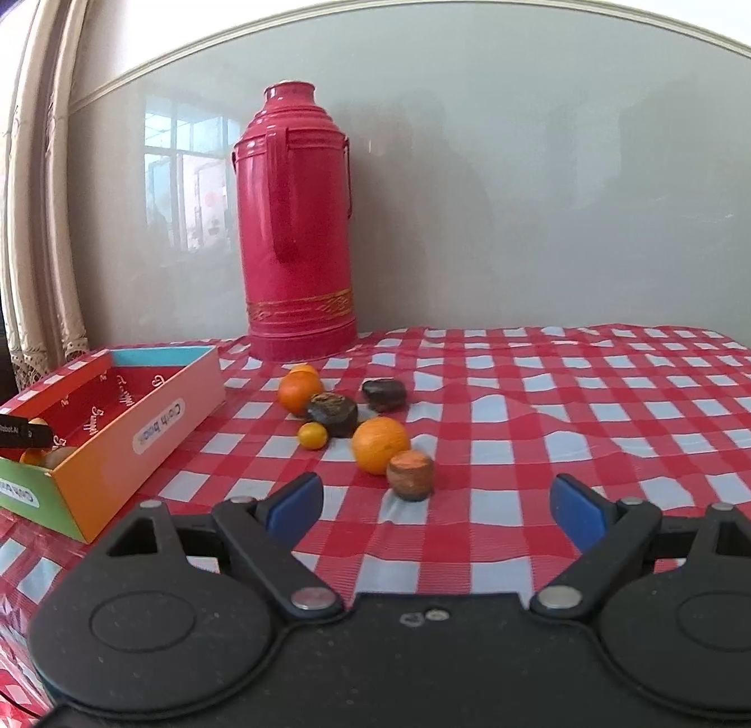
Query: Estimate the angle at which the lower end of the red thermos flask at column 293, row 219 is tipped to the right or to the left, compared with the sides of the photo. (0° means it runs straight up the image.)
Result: right by 2 degrees
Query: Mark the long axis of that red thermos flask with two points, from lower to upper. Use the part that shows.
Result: column 303, row 360 and column 294, row 80
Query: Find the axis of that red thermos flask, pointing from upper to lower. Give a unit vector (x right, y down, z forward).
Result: (0.05, 0.94, 0.35)
